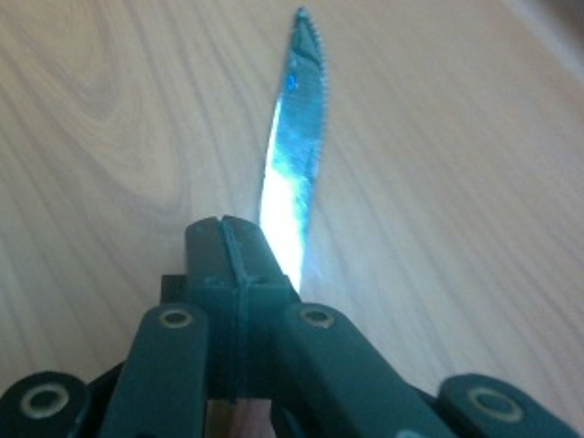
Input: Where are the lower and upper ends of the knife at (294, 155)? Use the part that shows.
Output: (278, 286) and (311, 8)
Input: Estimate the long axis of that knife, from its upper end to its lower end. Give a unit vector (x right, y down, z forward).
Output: [-0.11, 0.97, -0.23]
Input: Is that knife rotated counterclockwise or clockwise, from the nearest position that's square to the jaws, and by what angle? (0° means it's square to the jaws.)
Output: CW by 10 degrees
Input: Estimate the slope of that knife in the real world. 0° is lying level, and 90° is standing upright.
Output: 1 degree
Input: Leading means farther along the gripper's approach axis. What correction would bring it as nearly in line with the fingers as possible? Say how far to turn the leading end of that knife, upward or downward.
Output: turn it down by 62 degrees
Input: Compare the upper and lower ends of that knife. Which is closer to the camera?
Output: lower
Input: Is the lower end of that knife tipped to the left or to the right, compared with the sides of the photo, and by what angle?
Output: left by 7 degrees
